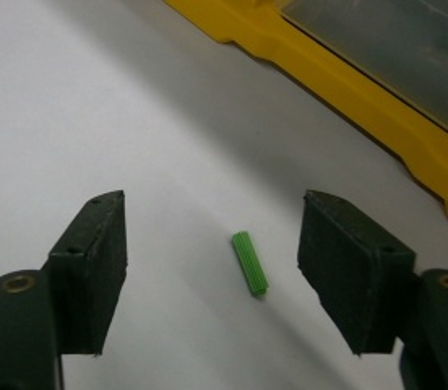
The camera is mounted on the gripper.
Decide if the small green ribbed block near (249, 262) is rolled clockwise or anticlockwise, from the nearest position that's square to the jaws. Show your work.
Ends: upper (238, 232); lower (261, 294)
Axis, lower to upper (right, down, forward): x=-0.32, y=-0.87, z=0.36
Fingers: x=-0.11, y=-0.31, z=0.94
Result: Anticlockwise.
